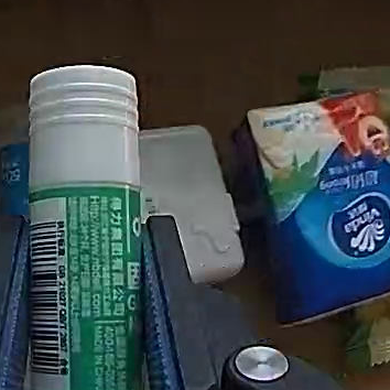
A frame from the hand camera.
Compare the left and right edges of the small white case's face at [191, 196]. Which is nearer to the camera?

the left edge

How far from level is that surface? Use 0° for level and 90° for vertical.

13 degrees

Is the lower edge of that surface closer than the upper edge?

yes

